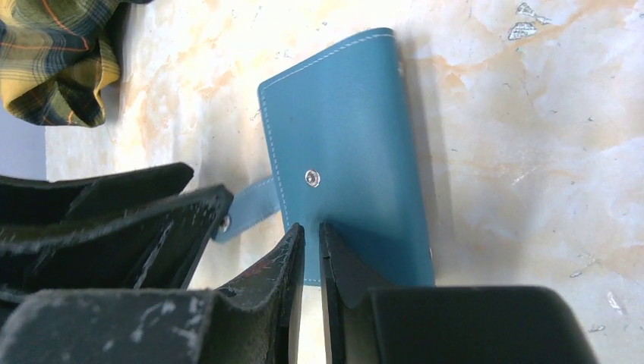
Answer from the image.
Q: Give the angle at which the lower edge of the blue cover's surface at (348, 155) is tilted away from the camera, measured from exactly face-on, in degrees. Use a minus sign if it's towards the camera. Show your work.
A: Normal (right, down, forward): (-0.62, 0.15, -0.77)
Result: 6
